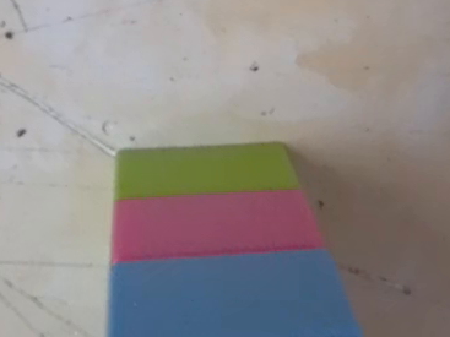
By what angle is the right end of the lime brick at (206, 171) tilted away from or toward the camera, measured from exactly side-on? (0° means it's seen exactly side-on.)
4° away
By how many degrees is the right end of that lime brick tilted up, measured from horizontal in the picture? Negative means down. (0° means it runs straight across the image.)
3
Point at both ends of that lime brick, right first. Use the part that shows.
(299, 166) and (114, 175)
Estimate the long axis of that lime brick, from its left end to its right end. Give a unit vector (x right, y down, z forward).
[0.99, -0.04, 0.09]
